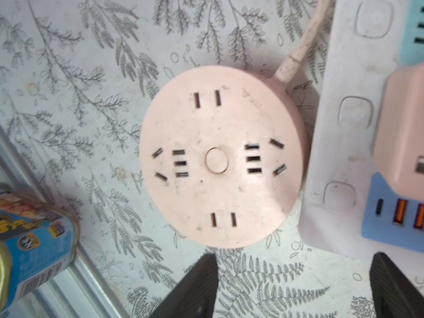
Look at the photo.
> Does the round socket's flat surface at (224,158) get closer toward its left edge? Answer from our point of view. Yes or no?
no
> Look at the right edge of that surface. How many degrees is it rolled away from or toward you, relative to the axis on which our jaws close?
toward by 11 deg
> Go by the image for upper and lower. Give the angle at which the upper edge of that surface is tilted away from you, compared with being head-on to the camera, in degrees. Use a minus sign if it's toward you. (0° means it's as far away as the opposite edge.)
-15
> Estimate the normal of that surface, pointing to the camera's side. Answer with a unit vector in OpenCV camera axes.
[-0.48, 0.23, -0.85]
